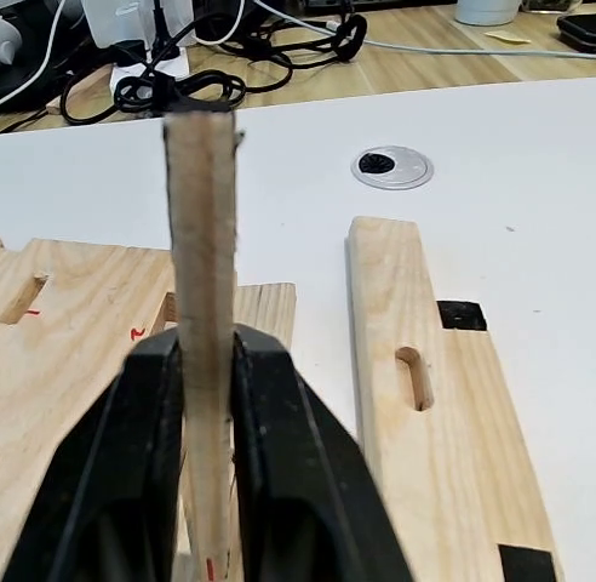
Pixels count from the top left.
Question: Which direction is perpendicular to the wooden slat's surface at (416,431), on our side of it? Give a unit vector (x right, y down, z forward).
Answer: [0.11, -0.65, -0.75]

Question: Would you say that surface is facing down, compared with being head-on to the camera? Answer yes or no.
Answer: No

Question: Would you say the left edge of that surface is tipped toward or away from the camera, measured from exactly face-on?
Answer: Toward

